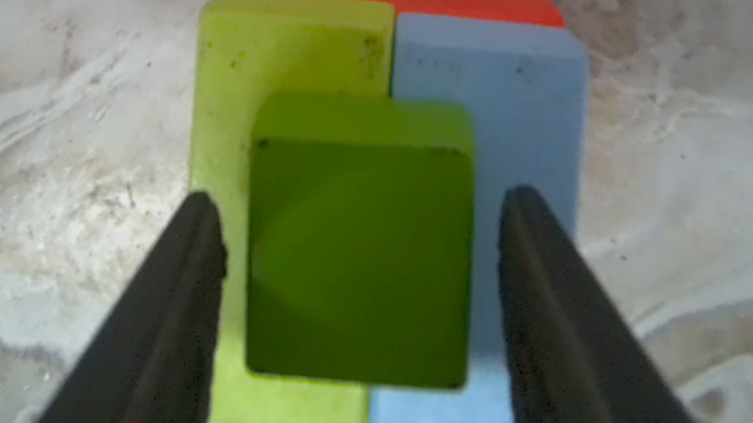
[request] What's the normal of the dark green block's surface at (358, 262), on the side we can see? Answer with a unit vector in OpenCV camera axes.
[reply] x=-0.08, y=0.43, z=-0.90
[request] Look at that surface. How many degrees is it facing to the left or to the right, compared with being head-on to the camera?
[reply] 7° to the left
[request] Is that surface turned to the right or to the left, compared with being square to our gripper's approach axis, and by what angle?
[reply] 7° to the left
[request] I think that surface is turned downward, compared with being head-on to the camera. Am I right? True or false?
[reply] true
